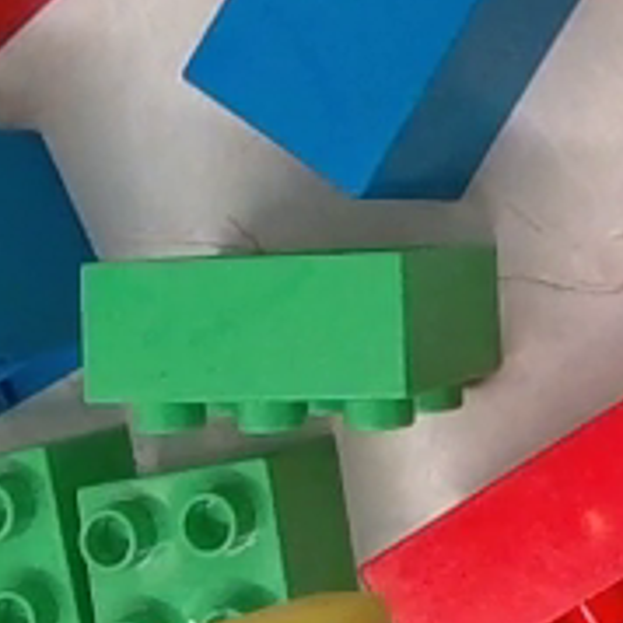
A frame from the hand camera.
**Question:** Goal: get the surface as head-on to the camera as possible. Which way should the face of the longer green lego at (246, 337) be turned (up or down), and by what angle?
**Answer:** turn it up by 6 degrees

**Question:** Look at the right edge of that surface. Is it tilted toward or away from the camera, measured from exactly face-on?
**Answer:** toward

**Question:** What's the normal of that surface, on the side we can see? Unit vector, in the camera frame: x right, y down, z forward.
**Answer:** x=-0.50, y=0.07, z=-0.86

